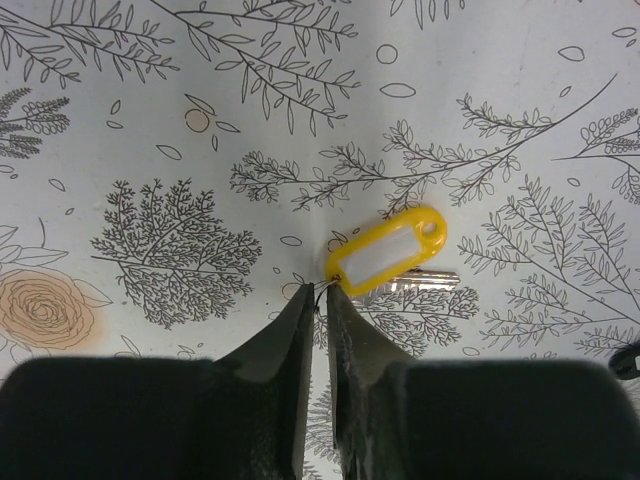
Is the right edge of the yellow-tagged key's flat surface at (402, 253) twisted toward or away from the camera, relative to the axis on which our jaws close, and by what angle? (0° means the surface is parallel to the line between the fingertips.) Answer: Away by 4 deg
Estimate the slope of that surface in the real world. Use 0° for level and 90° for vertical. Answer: 6 deg
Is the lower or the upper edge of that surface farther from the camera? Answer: Lower
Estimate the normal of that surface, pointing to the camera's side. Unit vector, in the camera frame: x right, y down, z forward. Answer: x=0.05, y=0.36, z=-0.93
